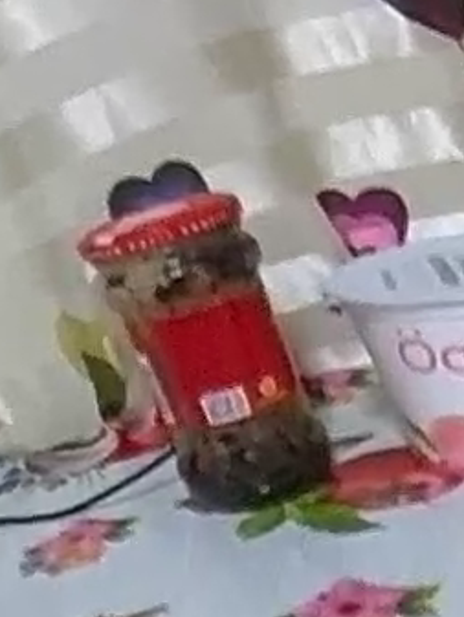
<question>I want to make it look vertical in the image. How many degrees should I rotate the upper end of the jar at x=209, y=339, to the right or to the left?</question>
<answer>turn it 21 degrees right</answer>
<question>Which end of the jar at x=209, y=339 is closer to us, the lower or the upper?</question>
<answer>upper</answer>
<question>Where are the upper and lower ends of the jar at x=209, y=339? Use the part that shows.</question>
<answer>x=144, y=179 and x=268, y=503</answer>
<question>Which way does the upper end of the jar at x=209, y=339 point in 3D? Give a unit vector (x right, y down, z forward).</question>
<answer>x=-0.29, y=-0.93, z=-0.23</answer>
